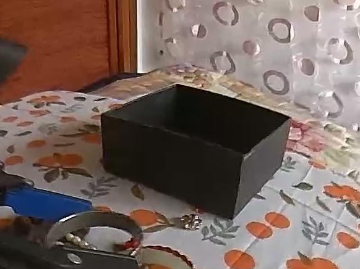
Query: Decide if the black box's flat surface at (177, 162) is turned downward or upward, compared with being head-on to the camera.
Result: Down
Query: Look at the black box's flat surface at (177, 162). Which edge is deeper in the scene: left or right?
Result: Left
